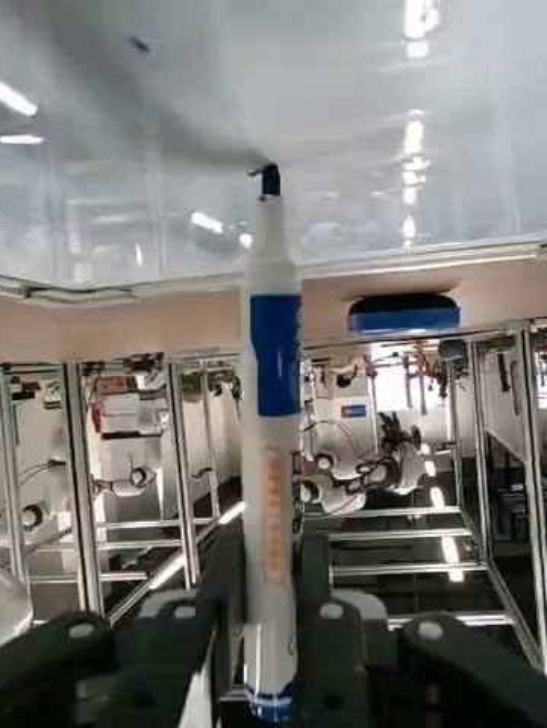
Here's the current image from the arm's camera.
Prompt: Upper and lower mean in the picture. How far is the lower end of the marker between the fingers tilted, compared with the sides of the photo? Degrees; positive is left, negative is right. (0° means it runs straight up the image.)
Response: 1

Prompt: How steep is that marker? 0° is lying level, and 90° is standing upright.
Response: 83 degrees.

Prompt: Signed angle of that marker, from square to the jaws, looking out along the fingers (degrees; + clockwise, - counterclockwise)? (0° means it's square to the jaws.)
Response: 1

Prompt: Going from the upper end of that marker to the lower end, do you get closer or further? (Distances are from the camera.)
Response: Further.

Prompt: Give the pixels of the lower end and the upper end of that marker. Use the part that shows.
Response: column 268, row 721 and column 273, row 164

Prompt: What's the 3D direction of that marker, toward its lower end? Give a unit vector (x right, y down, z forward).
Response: [-0.01, 1.00, 0.08]

